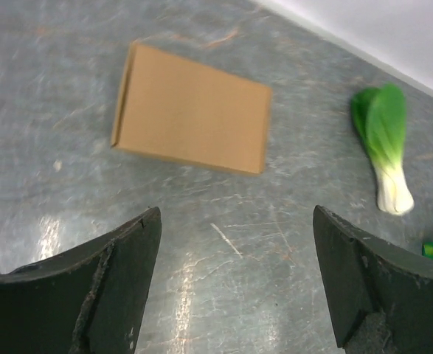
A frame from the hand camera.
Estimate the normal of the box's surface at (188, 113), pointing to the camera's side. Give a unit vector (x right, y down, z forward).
x=0.38, y=-0.05, z=-0.92
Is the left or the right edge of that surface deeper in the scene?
right
